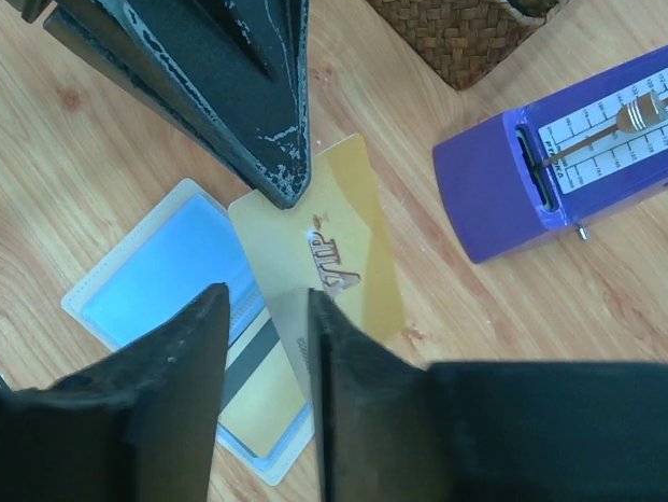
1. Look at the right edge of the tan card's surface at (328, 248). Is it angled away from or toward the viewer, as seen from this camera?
Away
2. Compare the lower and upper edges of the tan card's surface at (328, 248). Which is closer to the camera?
Upper
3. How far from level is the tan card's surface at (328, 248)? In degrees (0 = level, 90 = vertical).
31°
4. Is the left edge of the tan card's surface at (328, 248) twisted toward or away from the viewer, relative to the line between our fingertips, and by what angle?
Toward by 32°
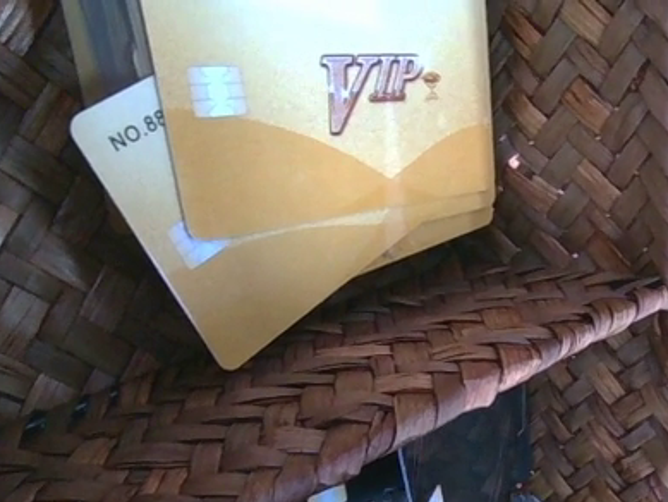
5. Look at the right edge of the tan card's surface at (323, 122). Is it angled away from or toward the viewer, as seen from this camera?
Away
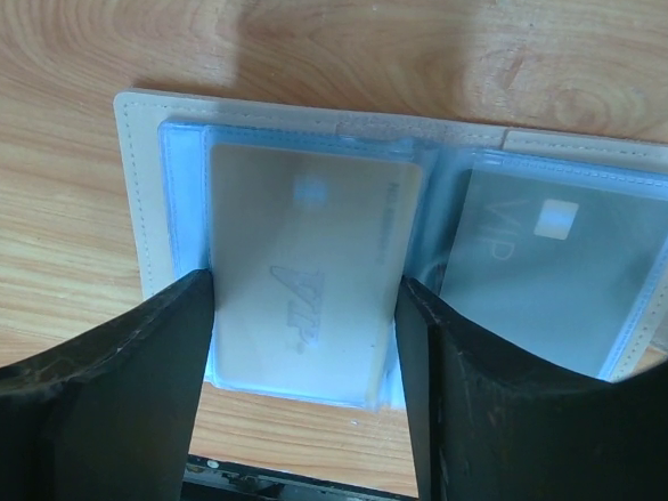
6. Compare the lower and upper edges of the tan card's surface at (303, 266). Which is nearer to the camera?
Upper
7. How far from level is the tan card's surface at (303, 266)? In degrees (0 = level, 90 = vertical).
1°
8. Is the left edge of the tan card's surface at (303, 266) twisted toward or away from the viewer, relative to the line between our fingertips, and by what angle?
Away by 5°
